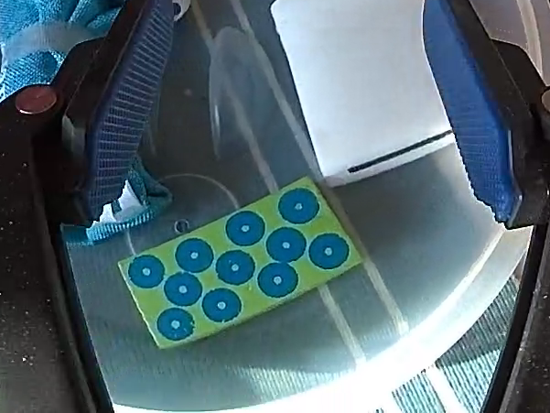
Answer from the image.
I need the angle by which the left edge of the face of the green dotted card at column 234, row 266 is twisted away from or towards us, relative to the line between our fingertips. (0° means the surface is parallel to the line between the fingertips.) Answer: 6° away
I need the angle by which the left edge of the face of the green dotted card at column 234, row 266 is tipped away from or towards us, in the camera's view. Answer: 11° away
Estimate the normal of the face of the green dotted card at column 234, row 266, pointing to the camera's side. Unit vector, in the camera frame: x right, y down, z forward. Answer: (-0.12, -0.18, -0.98)
